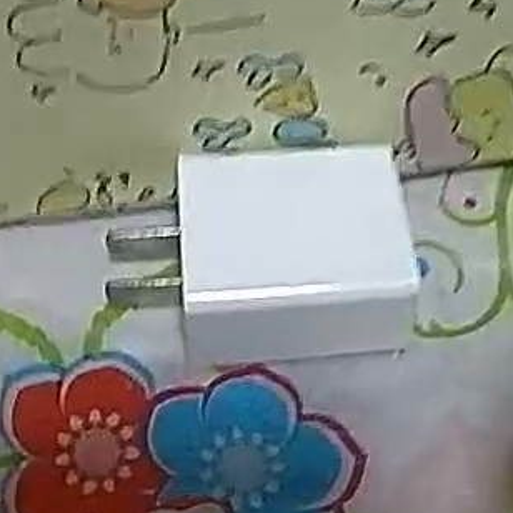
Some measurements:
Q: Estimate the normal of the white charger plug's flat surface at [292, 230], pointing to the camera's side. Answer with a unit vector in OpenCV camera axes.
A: (0.00, -0.57, -0.82)
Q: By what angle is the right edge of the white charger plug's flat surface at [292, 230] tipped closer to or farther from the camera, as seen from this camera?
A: 2 deg farther.
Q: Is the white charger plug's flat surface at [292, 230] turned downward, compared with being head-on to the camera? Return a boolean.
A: False
